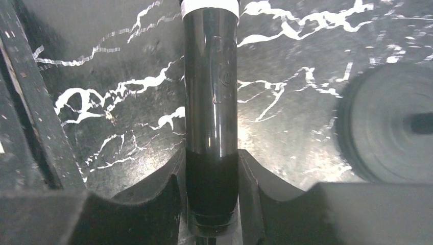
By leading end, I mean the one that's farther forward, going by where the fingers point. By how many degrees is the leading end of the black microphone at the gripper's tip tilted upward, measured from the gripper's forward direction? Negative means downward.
41

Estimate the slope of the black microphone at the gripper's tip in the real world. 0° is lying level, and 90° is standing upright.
5°

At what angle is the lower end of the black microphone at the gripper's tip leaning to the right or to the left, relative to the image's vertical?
to the right by 2°

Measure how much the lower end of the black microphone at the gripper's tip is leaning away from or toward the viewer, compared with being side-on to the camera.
0°

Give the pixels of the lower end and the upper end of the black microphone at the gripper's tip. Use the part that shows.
(214,237) and (208,0)

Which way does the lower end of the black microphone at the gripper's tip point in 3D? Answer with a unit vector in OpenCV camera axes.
(0.03, 1.00, 0.01)

